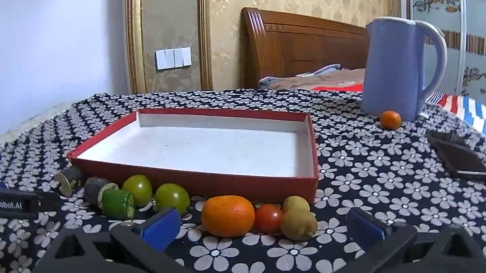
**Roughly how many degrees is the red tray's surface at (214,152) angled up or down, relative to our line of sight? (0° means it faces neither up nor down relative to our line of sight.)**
62 degrees up

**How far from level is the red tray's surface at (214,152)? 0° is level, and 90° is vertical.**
2 degrees

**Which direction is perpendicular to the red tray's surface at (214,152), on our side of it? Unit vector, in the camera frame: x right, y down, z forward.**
x=-0.05, y=-0.91, z=-0.42

